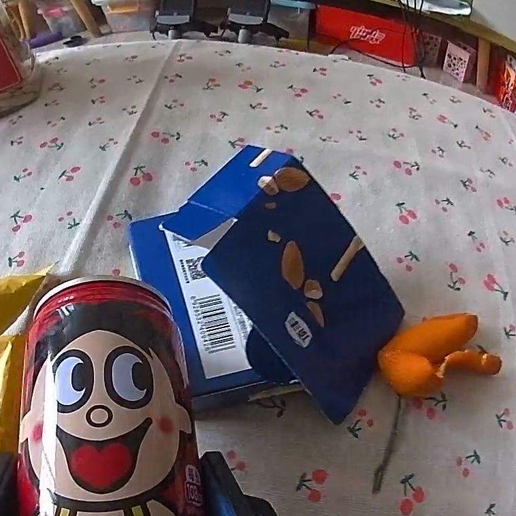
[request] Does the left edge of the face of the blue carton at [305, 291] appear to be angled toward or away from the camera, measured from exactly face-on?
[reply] toward
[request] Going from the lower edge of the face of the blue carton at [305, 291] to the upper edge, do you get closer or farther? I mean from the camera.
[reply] farther
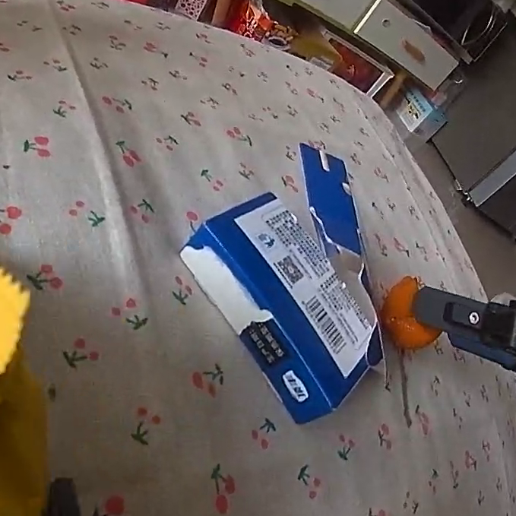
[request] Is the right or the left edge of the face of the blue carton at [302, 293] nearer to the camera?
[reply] left
